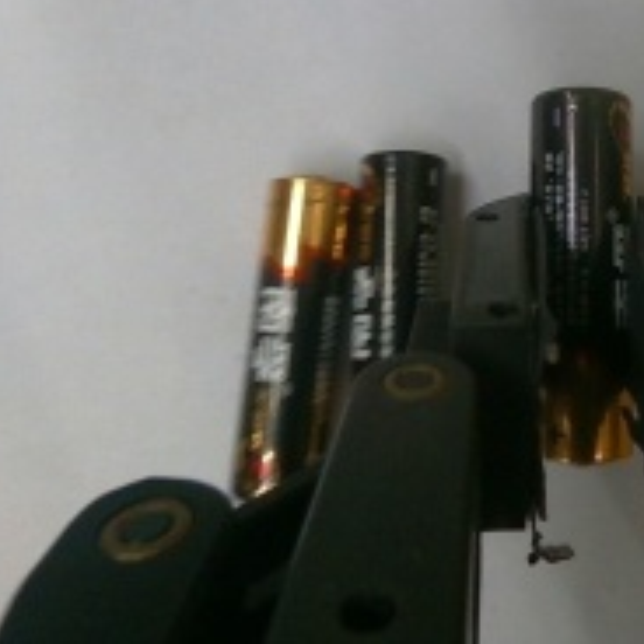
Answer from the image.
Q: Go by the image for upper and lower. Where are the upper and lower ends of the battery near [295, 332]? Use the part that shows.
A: [313, 177] and [276, 496]
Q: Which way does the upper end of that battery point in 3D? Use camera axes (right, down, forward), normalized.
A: [0.10, -0.99, -0.02]
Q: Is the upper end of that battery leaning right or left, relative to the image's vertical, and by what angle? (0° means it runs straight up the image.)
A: right by 7°
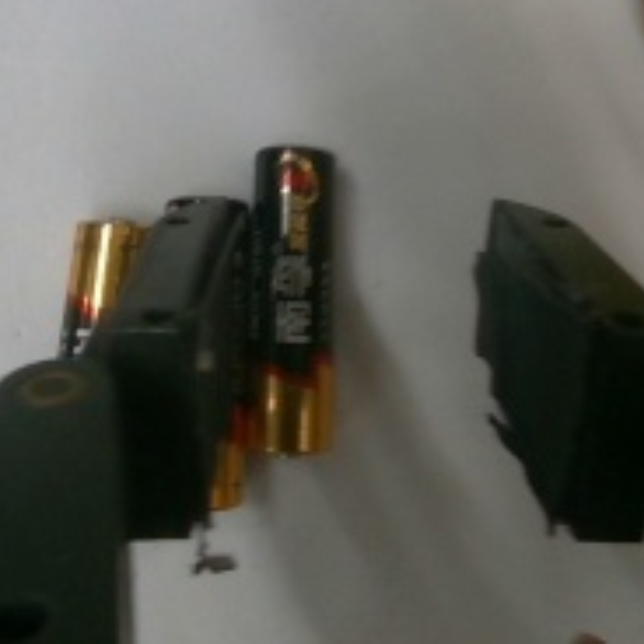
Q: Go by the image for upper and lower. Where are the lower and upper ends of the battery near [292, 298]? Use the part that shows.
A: [296, 453] and [288, 148]
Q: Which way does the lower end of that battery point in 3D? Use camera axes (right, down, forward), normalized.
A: [0.03, 1.00, -0.01]
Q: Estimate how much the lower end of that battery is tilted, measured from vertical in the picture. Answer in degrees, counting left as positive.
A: -2
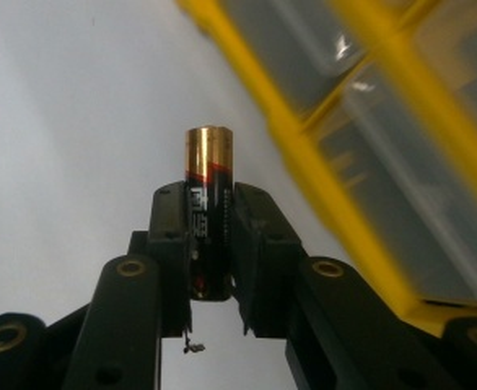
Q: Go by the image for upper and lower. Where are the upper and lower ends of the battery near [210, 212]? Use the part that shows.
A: [209, 127] and [210, 300]
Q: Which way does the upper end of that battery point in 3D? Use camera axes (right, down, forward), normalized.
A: [-0.01, -1.00, -0.04]
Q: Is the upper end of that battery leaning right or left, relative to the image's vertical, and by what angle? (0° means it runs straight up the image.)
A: left by 1°
